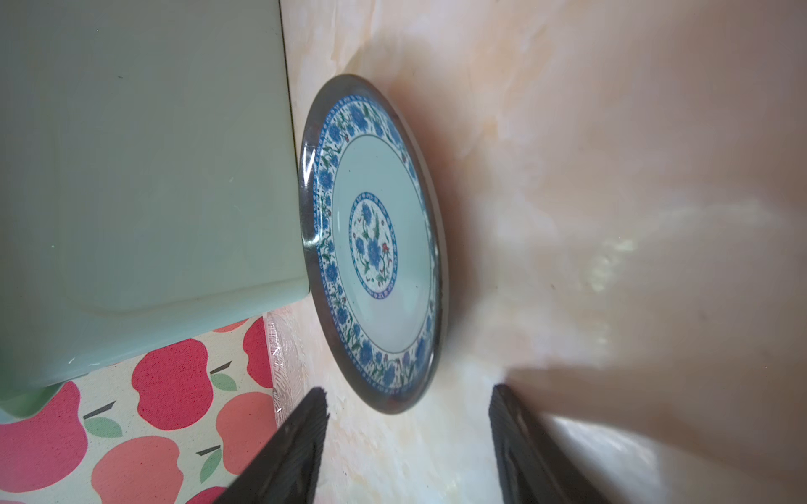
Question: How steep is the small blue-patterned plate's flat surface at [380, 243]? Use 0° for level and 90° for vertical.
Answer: 1 deg

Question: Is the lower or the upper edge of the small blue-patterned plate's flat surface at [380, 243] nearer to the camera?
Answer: upper

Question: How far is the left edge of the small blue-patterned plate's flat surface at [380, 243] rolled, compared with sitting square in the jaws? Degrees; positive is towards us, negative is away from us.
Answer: -54

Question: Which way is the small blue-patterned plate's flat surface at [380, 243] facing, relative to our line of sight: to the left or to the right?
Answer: left

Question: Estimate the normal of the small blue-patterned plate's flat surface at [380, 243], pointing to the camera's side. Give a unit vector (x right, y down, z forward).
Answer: [-0.81, 0.18, -0.55]

